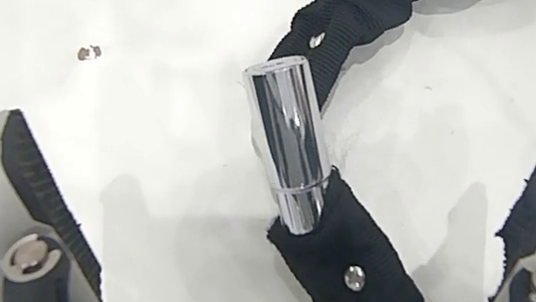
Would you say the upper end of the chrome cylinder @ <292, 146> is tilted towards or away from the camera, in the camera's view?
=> towards
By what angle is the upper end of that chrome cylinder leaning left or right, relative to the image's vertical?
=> 7 degrees left
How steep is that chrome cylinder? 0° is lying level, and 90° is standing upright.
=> 29 degrees
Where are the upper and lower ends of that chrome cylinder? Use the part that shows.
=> <280, 57> and <304, 235>
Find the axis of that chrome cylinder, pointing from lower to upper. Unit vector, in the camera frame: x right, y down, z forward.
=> [-0.14, -0.96, -0.25]
